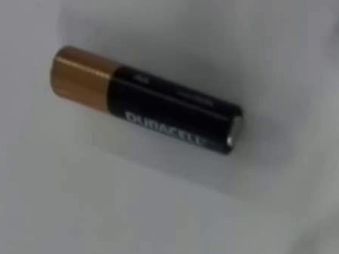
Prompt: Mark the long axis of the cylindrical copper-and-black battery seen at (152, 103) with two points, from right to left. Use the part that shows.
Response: (238, 135) and (52, 65)

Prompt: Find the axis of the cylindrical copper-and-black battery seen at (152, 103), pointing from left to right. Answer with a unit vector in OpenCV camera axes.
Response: x=0.90, y=0.31, z=-0.31

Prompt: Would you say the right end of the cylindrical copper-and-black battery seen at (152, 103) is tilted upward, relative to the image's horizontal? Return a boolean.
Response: false

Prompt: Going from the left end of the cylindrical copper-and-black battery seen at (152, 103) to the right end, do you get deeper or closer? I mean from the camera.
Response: closer

